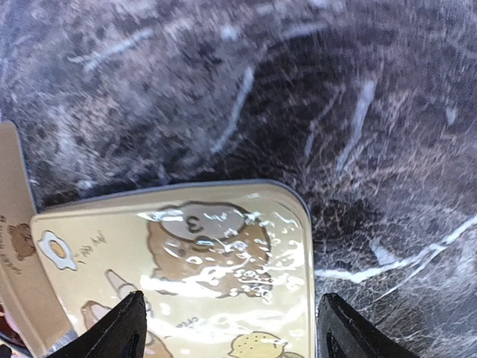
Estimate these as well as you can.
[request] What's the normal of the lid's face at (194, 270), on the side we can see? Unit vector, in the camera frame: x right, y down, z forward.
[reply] (-0.17, 0.21, -0.96)
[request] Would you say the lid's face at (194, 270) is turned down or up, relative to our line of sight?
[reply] Down
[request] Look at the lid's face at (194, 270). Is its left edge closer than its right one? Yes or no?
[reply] No
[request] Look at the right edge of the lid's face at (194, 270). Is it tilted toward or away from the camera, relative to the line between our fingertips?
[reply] Toward the camera
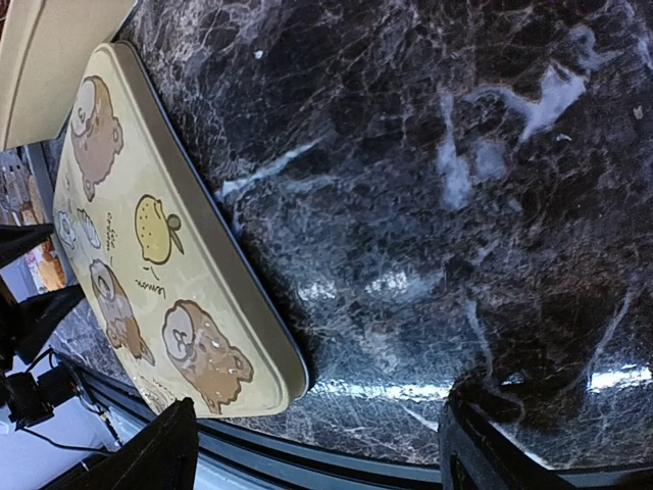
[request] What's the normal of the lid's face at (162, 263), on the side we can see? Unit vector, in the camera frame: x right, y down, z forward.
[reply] (-0.52, 0.30, -0.80)
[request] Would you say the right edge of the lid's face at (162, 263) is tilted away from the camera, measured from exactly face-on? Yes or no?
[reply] No
